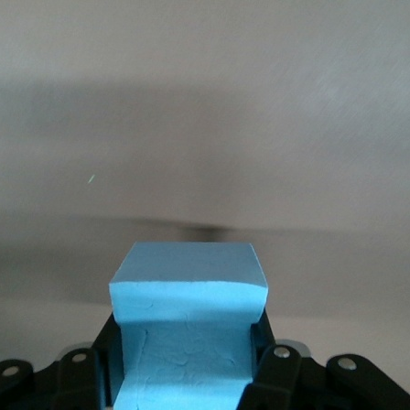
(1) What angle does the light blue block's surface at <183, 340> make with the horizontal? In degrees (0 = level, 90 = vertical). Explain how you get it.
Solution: Normal (right, down, forward): [-0.02, 0.13, -0.99]
Up: [-0.06, 0.27, -0.96]
Result: 9 degrees
